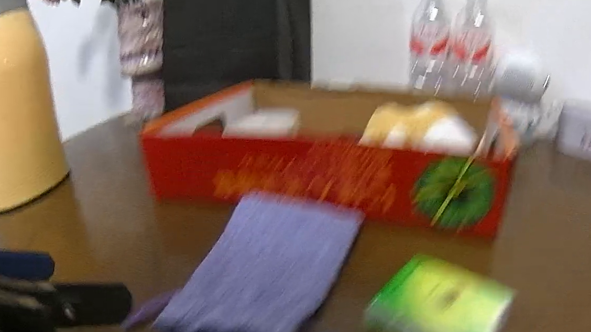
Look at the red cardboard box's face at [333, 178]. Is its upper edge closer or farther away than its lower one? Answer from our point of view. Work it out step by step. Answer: Normal (right, down, forward): x=-0.38, y=0.39, z=-0.84
Result: closer
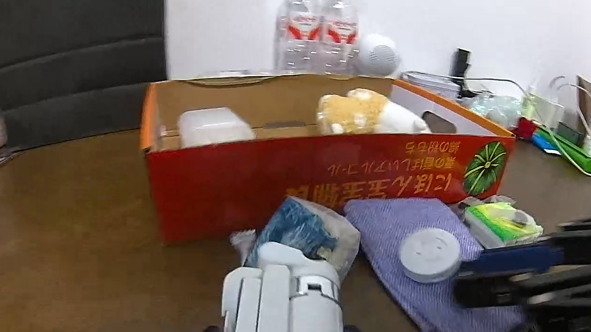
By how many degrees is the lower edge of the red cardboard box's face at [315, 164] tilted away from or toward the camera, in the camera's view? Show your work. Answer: Normal (right, down, forward): x=0.34, y=0.46, z=-0.82
Result: away from the camera by 30°
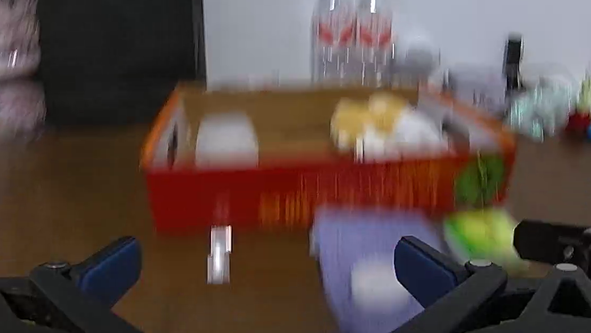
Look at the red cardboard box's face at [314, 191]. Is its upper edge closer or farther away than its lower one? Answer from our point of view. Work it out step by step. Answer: Normal (right, down, forward): x=0.14, y=0.47, z=-0.87
Result: closer
